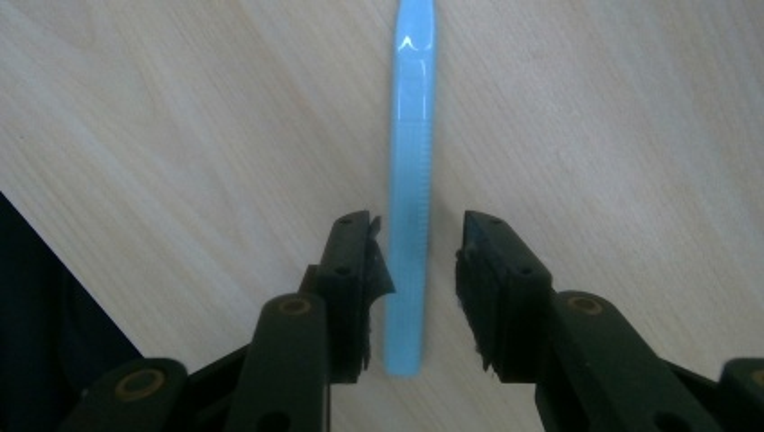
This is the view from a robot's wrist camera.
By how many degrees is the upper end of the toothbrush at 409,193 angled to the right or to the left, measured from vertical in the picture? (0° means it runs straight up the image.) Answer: right by 2°
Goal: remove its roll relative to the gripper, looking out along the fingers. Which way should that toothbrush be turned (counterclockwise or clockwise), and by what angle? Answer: turn it CCW by 1°
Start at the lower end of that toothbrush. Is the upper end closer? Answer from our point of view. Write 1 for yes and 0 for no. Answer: 1
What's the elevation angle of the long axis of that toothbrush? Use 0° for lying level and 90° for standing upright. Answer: 3°
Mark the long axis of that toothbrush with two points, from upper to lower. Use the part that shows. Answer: 416,0 and 402,375
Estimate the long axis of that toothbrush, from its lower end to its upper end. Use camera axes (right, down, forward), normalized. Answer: (0.02, -0.98, -0.20)
